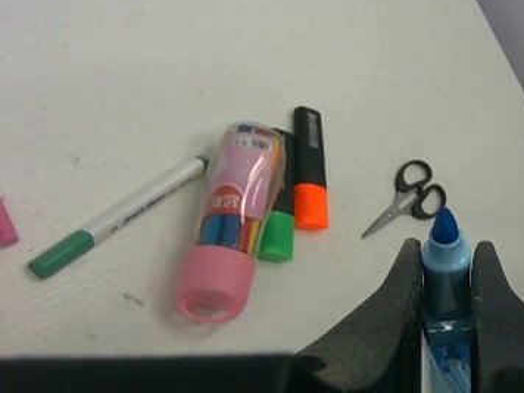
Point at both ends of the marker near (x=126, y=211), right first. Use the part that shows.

(x=205, y=158) and (x=34, y=273)

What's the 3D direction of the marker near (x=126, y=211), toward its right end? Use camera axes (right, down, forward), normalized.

(0.60, -0.53, 0.60)

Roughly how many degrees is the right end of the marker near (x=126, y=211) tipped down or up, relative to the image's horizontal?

34 degrees up

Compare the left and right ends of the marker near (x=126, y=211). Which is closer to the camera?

The left end

